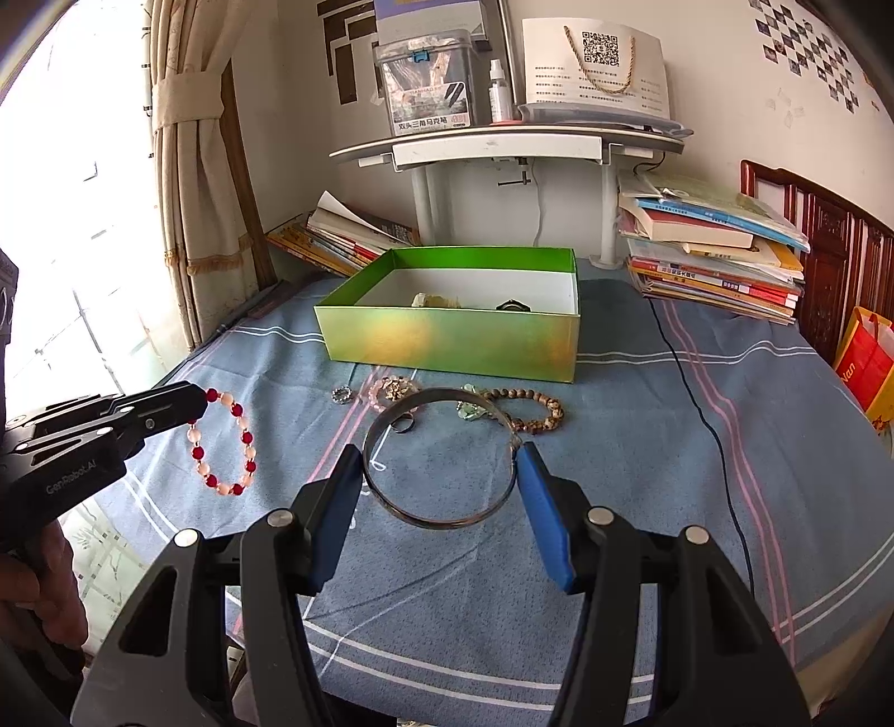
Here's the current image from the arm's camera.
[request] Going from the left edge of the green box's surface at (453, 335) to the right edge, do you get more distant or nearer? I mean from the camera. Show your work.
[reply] Normal (right, down, forward): (-0.29, 0.59, -0.76)
Result: Nearer
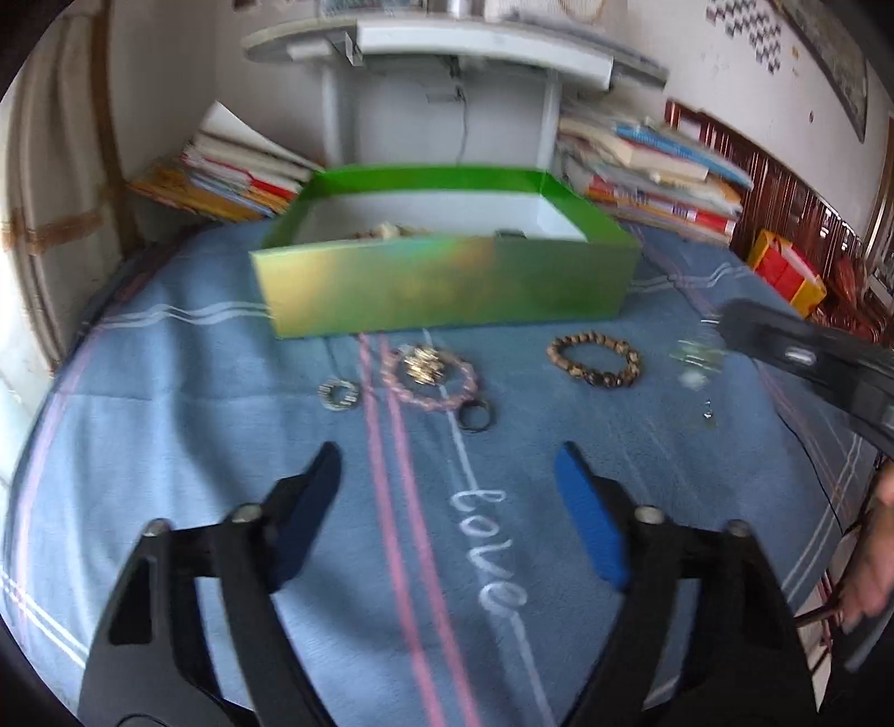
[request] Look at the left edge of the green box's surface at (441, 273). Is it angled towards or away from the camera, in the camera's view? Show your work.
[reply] Normal (right, down, forward): (0.14, 0.74, -0.66)
Result: Towards
